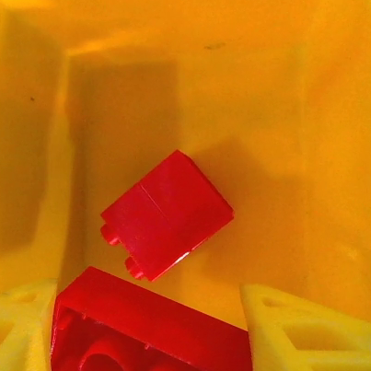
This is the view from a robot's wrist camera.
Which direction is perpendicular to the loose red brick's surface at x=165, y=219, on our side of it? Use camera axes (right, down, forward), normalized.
(-0.12, 0.06, -0.99)
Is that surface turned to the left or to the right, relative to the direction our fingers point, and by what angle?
13 deg left
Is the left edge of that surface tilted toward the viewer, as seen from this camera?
no
